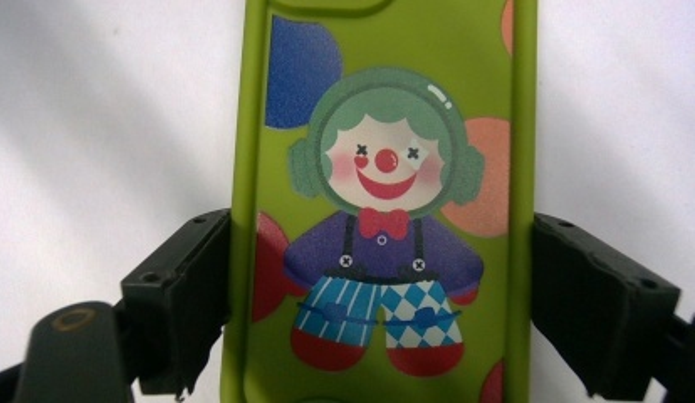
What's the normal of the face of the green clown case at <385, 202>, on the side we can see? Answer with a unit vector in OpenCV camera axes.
[0.00, -0.07, -1.00]
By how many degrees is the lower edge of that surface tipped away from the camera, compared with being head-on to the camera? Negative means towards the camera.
-4
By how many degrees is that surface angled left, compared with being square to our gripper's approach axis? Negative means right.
2
